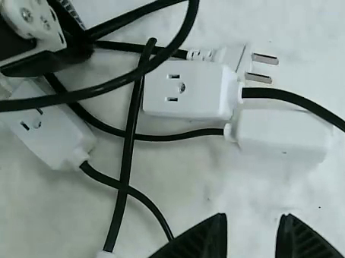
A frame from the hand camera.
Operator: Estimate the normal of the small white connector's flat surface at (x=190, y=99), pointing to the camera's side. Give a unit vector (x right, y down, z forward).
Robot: [-0.29, -0.25, -0.92]
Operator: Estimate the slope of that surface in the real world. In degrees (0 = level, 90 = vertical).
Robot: 3 degrees
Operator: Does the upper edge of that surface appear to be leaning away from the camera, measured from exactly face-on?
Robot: yes
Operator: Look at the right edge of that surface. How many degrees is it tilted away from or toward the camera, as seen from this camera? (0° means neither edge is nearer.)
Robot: 14 degrees toward the camera
